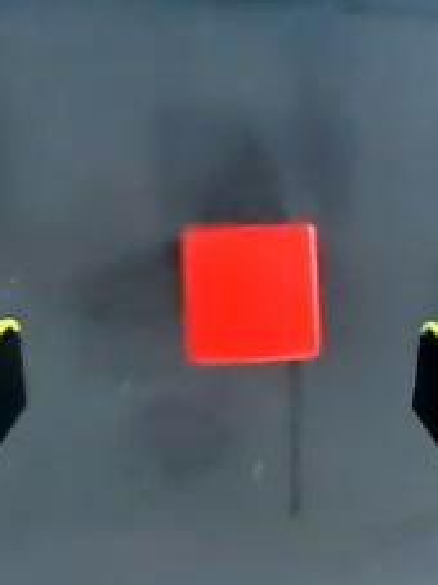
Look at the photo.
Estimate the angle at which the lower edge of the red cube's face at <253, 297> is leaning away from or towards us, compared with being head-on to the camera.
Away by 4 degrees
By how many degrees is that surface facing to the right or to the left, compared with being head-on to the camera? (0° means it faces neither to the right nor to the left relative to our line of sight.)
Right by 6 degrees
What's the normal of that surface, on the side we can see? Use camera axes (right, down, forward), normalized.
x=0.05, y=0.07, z=-1.00
